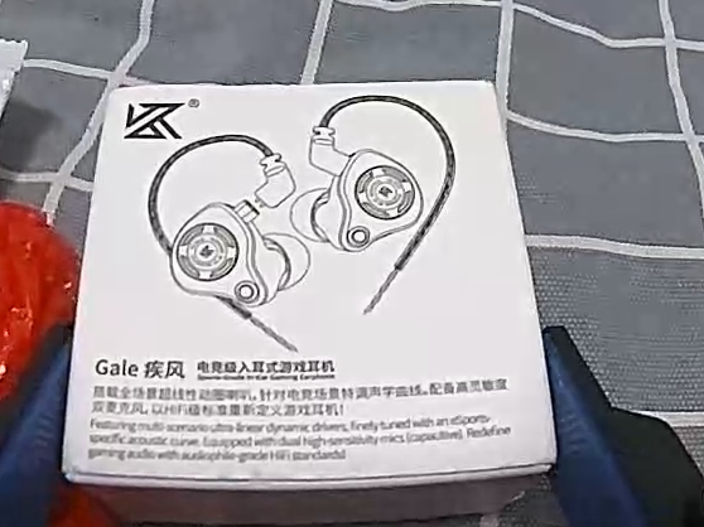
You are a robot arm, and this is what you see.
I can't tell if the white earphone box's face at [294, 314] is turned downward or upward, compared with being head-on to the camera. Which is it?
Up

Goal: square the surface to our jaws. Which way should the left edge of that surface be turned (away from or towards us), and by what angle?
0°

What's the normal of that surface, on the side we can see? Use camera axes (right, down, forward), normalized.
(0.04, -0.45, -0.89)

